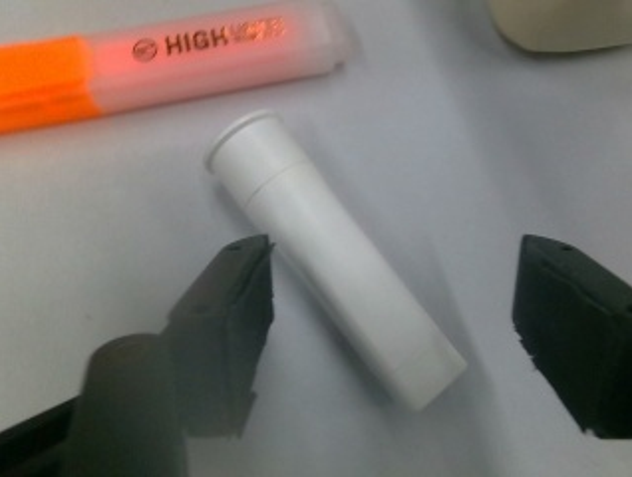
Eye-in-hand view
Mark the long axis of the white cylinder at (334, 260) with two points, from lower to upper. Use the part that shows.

(439, 394) and (230, 127)

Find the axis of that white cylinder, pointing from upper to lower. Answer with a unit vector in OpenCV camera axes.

(0.61, 0.78, -0.13)

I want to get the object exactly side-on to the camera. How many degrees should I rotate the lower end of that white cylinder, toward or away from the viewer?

Turn it 4 deg away from the viewer.

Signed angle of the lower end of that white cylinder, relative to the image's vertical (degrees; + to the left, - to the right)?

-38

